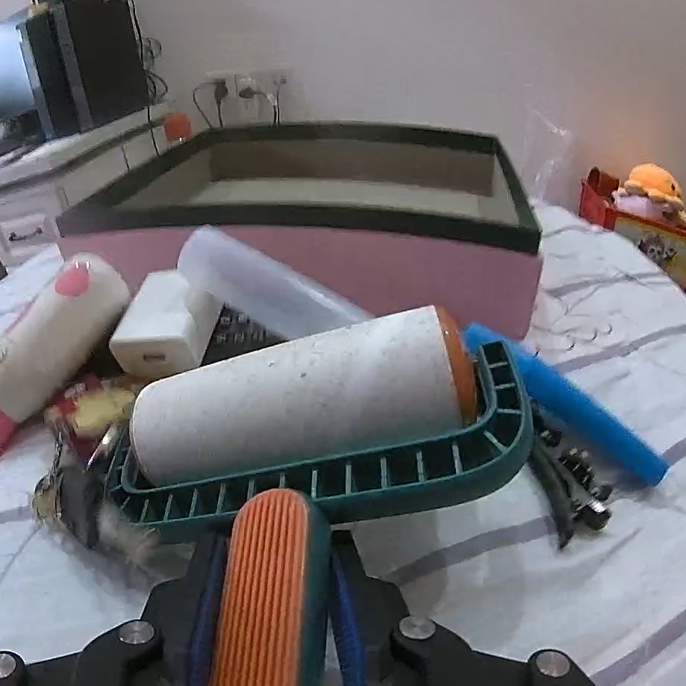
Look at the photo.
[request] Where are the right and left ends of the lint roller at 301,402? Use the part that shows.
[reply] 471,360 and 132,446
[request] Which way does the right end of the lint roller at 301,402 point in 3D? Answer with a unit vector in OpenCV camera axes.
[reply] x=0.96, y=-0.26, z=-0.11
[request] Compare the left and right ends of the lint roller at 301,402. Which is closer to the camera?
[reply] The right end.
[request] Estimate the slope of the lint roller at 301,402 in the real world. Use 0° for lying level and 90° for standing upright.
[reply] 15°.
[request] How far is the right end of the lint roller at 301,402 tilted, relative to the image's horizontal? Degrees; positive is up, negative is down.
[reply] 14
